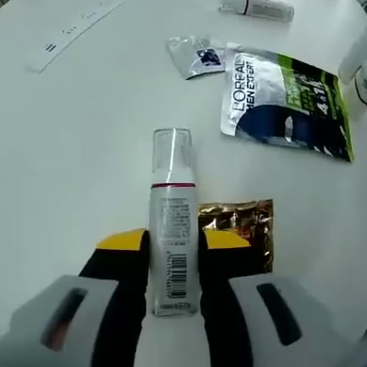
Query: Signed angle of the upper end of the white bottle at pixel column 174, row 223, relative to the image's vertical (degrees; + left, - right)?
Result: 1
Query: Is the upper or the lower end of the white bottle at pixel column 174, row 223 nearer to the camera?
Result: Lower.
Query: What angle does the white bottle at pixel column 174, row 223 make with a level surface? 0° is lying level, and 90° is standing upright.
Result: 9°.
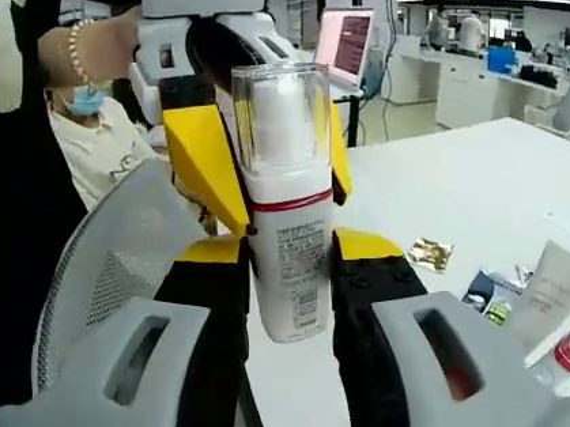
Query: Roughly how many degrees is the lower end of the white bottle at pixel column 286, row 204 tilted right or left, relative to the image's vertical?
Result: Right by 4°.
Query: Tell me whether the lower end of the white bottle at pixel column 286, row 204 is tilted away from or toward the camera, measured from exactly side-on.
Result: Away.
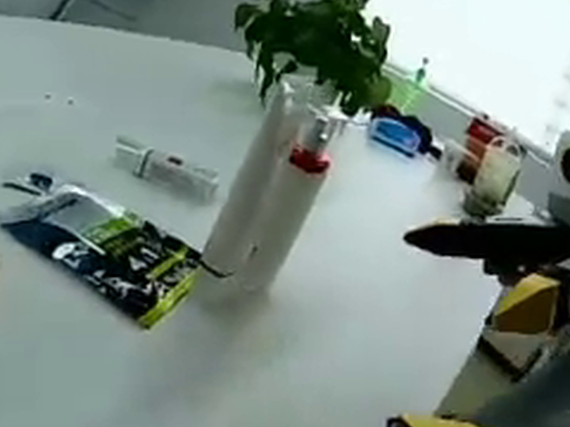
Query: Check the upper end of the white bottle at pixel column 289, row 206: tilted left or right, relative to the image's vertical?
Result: Right.
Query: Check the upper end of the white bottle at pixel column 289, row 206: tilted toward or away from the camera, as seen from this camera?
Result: Toward.
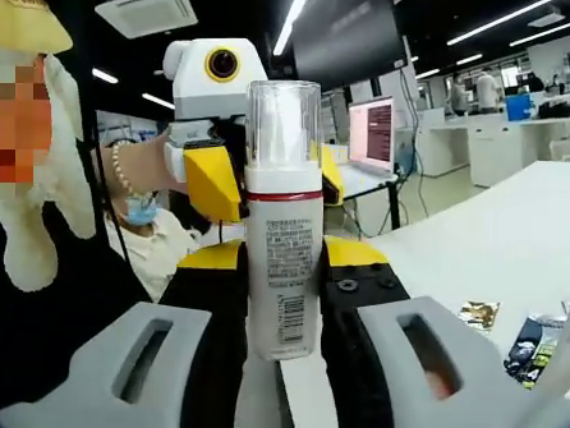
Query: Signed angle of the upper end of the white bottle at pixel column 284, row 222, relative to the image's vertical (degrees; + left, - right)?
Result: 0
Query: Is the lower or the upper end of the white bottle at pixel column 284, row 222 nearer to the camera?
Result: Upper.
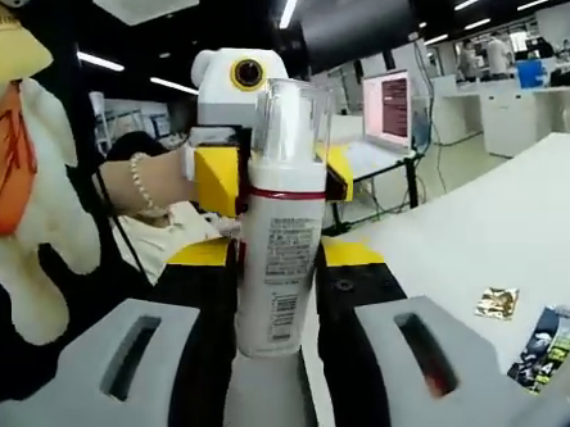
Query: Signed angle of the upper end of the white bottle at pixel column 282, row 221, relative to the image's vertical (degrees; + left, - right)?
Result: -7
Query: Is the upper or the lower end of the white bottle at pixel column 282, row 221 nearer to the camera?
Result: Upper.
